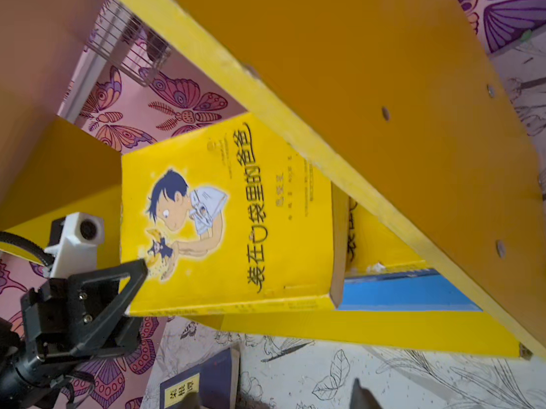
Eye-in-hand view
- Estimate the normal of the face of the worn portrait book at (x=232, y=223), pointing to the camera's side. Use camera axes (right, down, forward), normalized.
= (-0.53, -0.20, -0.82)
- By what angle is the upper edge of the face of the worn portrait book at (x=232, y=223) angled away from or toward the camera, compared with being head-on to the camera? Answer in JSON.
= {"direction": "away", "degrees": 12}
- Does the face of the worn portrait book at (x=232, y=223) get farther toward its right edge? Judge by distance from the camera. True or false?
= False
